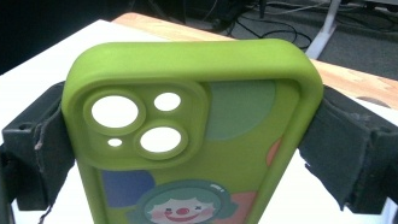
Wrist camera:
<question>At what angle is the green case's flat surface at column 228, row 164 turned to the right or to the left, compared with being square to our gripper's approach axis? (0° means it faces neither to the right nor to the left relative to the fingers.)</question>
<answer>to the right by 5 deg</answer>
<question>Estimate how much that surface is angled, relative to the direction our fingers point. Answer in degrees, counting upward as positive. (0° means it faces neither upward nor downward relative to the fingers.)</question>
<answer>-15</answer>
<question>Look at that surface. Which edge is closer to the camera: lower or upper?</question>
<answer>the upper edge</answer>
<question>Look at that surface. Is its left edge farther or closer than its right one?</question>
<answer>closer</answer>
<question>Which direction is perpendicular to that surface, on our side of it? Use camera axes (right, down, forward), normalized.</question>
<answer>[0.20, 0.64, -0.75]</answer>
